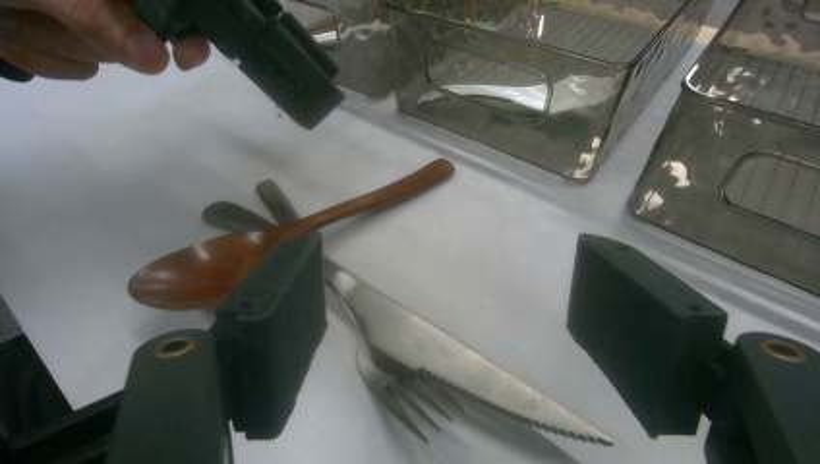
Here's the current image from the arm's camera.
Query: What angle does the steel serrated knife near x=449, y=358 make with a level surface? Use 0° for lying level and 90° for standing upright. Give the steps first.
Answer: Ends: right x=606, y=455; left x=315, y=276
Axis, left to right (right, down, forward): x=0.80, y=0.38, z=-0.47
Up: x=-0.04, y=-0.67, z=-0.74
Result: 4°
